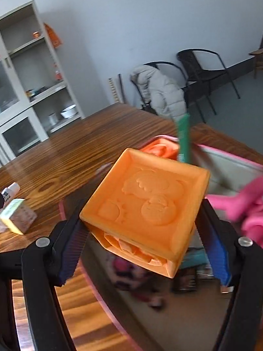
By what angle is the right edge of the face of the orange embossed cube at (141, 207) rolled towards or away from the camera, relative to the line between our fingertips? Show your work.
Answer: Normal (right, down, forward): [-0.14, -0.58, -0.80]
Line between the fingertips: [1.00, 0.01, -0.05]
Result: 6° towards
